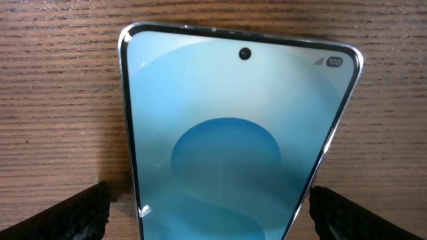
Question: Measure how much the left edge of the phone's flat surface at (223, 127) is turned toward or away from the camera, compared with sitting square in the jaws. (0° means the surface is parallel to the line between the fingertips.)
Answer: 2° toward

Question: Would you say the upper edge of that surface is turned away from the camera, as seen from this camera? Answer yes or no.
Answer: no

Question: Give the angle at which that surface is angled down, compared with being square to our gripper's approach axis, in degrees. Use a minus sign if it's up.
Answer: 3

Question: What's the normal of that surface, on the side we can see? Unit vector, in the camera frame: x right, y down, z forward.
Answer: (0.03, 0.48, -0.87)

